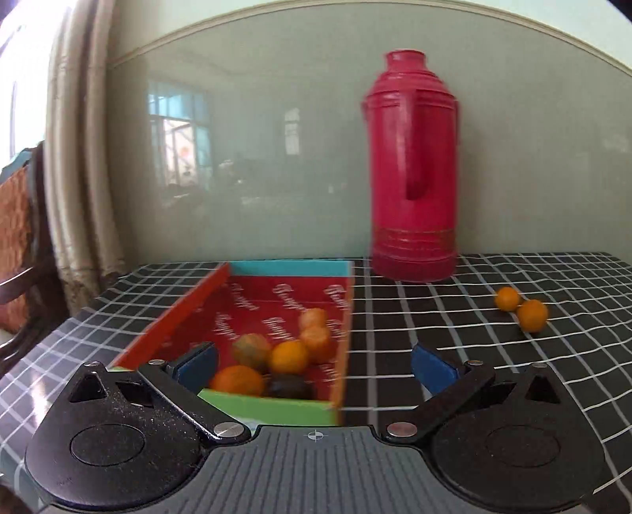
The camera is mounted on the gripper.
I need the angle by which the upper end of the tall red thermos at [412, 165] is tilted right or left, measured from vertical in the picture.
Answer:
1° left.
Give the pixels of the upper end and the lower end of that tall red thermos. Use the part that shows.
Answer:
[404, 49] and [409, 283]
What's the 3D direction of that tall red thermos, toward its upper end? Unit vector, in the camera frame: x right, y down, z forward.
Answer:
(-0.07, -0.94, -0.34)
